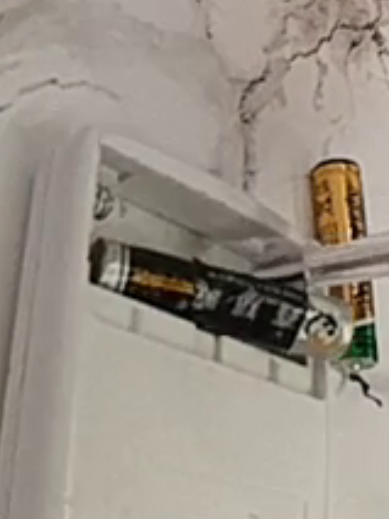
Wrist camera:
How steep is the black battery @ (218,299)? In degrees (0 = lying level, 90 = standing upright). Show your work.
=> Ends: right (348,342); left (88,257)
Axis, left to right (right, down, forward): (0.83, 0.29, 0.48)
Up: (0.67, -0.26, -0.69)
Result: 9°.
